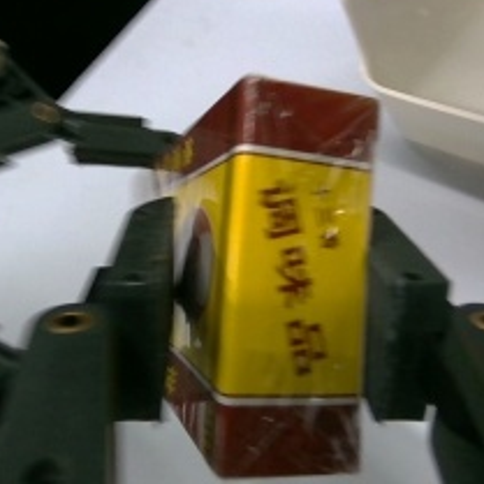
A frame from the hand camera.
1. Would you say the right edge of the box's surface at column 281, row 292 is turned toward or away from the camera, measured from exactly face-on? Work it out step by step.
Normal (right, down, forward): (0.26, 0.07, -0.96)
Result: away
